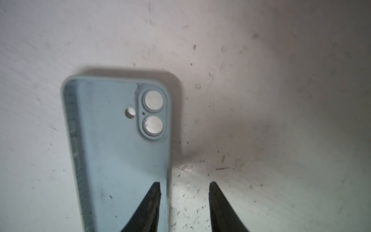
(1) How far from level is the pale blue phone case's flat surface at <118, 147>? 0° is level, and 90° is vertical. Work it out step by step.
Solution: Normal (right, down, forward): (0.02, 0.26, -0.97)
Up: (0.01, 0.26, -0.97)
Result: 0 degrees
